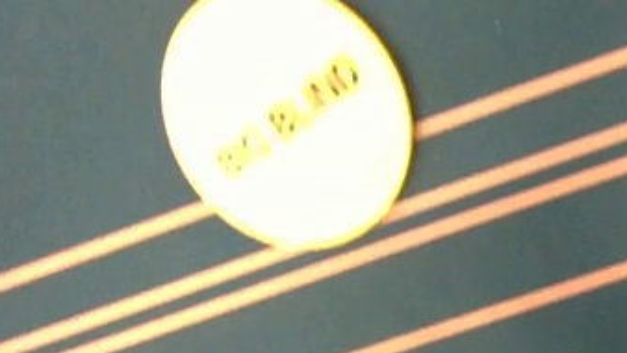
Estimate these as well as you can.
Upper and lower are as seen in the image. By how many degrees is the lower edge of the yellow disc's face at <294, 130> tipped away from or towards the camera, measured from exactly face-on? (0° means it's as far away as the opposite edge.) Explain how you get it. Normal (right, down, forward): [-0.33, 0.12, -0.94]
Result: 5 deg away.
